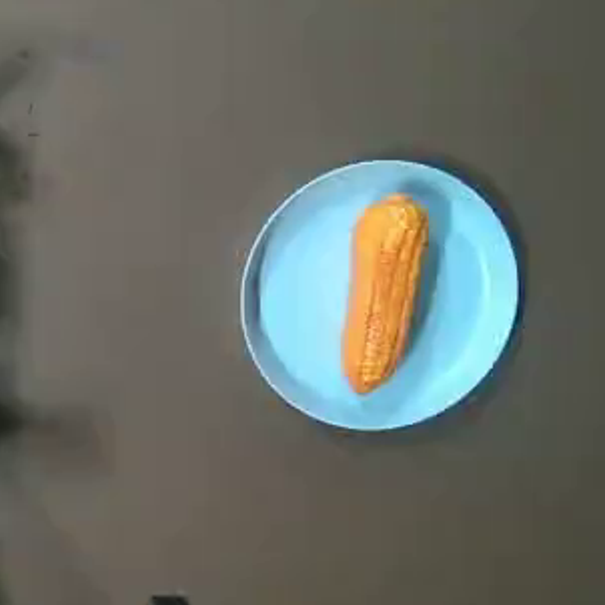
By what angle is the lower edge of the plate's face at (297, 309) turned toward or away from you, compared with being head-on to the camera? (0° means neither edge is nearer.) 6° away from me
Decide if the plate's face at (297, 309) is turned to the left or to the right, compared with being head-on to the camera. to the right
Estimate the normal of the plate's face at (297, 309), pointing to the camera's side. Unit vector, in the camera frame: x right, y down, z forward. (0.32, 0.10, -0.94)
